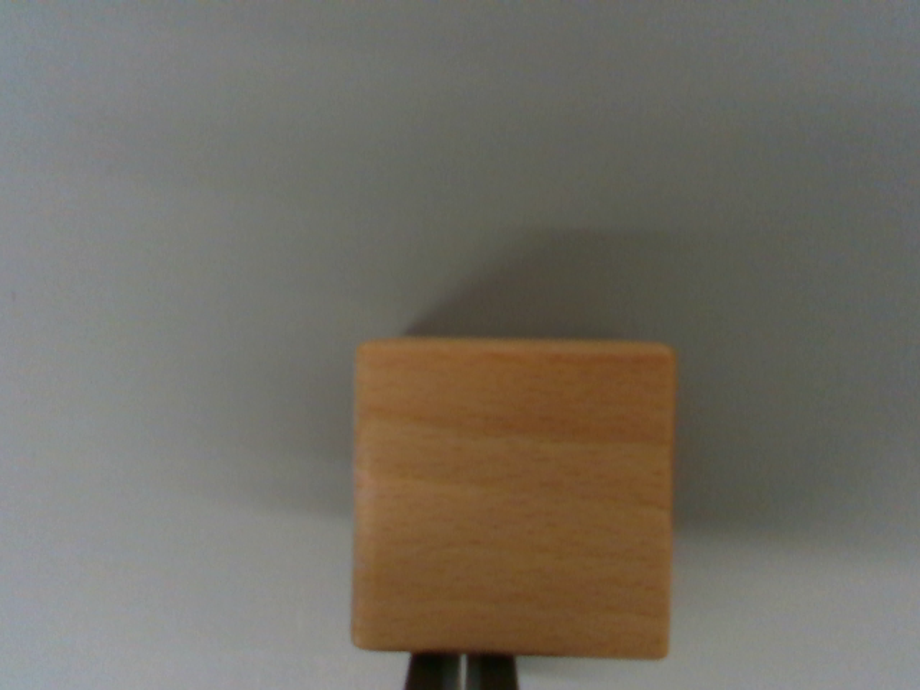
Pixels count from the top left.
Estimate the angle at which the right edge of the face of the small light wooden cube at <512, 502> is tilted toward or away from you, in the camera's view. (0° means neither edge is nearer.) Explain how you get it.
Normal (right, down, forward): (-0.06, 0.05, -1.00)
Result: 0 degrees.

